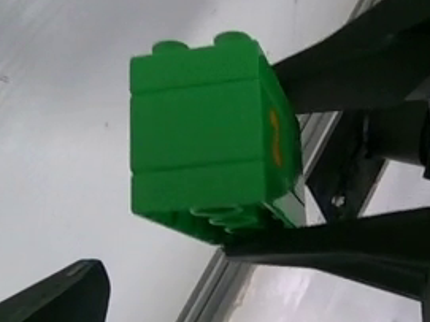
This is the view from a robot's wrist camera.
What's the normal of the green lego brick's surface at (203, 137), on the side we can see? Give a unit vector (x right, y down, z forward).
(-0.29, -0.24, -0.93)

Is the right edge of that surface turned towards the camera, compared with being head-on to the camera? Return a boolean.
True

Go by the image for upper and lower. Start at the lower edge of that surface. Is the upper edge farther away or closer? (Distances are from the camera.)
Farther away

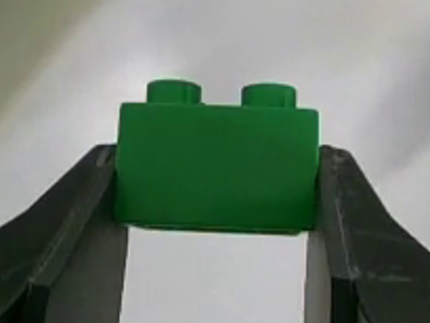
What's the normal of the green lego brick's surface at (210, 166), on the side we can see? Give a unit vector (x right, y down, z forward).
(-0.01, -0.06, -1.00)

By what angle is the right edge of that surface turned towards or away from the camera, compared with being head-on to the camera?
1° towards

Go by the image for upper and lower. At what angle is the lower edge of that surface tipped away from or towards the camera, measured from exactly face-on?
3° towards

